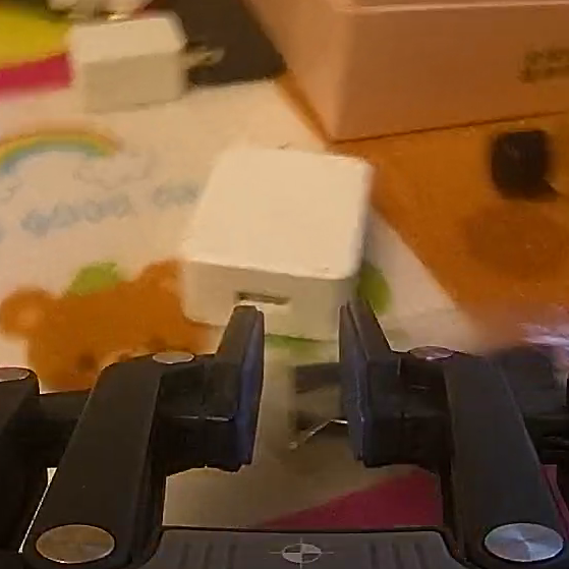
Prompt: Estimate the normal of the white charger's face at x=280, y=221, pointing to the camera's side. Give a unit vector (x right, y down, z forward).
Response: x=0.04, y=-0.71, z=-0.70

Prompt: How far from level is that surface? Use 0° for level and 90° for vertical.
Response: 1 degree.

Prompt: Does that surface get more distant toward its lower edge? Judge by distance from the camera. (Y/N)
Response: N

